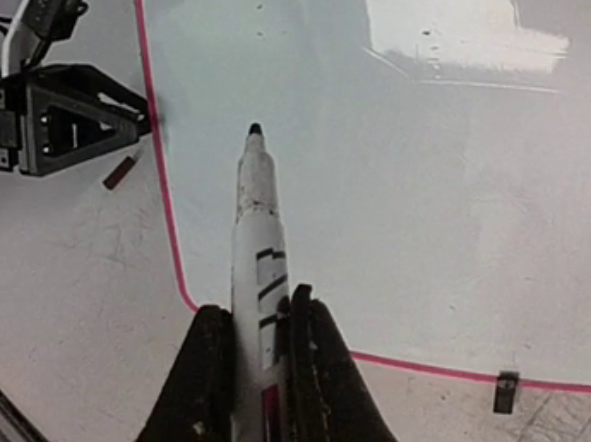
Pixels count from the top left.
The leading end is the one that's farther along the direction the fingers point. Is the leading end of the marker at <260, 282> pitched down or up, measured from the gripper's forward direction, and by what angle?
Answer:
Up by 1°.
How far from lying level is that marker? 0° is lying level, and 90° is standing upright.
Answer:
15°.
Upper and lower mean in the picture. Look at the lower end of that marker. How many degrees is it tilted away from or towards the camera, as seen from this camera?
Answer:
Towards by 42°.
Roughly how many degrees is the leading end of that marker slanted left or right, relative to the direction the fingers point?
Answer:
0°.
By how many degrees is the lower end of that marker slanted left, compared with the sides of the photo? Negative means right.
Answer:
0
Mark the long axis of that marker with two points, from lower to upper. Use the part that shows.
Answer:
<260, 441> and <260, 124>
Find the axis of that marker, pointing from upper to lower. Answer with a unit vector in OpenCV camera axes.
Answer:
x=0.05, y=0.71, z=-0.70
